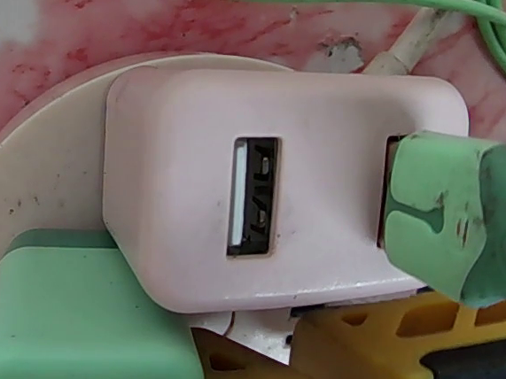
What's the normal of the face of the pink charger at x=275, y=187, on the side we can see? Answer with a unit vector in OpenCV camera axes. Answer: [0.34, 0.18, -0.92]
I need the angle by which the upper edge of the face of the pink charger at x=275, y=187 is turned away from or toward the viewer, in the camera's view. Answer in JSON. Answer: {"direction": "toward", "degrees": 11}
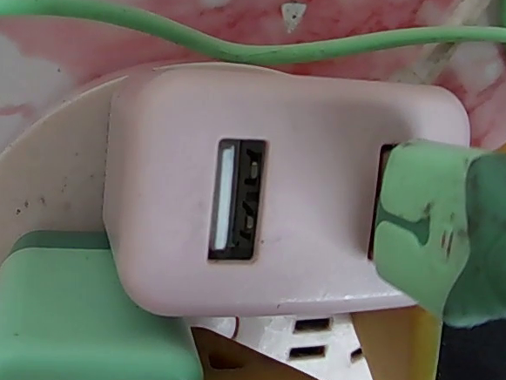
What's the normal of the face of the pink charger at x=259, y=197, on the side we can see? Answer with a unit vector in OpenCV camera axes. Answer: [0.25, 0.12, -0.96]
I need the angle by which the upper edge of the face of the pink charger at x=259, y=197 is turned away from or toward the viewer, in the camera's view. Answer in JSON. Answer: {"direction": "toward", "degrees": 8}
